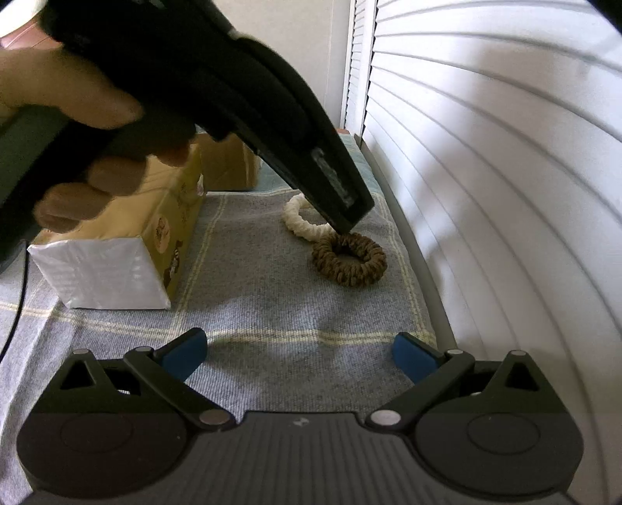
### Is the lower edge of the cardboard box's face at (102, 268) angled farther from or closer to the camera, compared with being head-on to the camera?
farther

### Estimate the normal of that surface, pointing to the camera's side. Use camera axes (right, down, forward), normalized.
x=0.10, y=0.63, z=-0.77

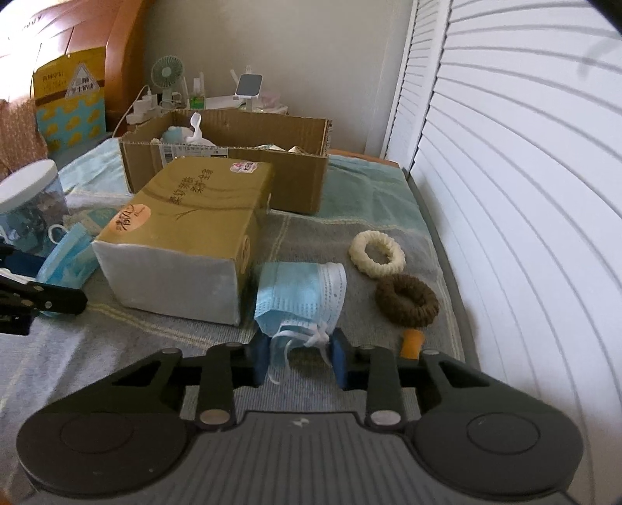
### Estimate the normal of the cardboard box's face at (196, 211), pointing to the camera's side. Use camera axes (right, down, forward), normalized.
x=0.15, y=-0.75, z=-0.65

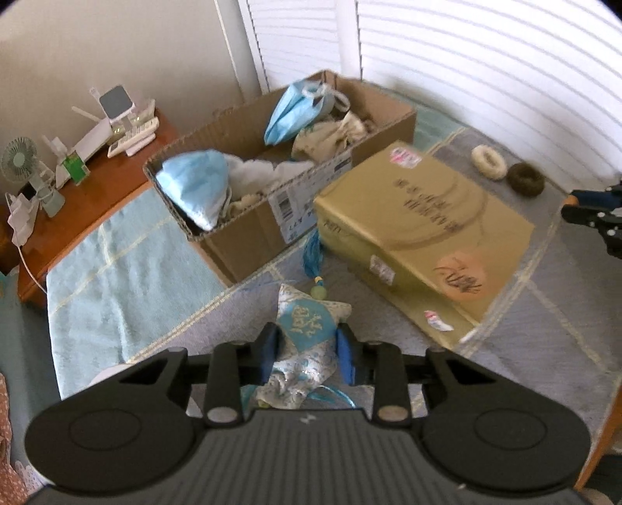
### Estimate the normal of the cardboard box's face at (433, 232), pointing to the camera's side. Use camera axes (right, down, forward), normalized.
x=-0.14, y=-0.54, z=-0.83

